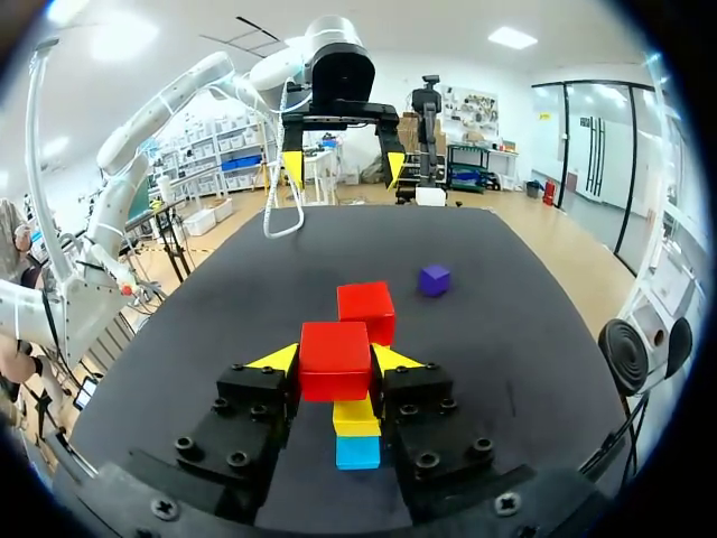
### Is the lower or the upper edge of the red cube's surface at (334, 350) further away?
Upper.

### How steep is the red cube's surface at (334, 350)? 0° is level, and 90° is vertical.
4 degrees.

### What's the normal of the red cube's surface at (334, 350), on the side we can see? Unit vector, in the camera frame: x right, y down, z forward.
(0.03, -0.84, -0.54)

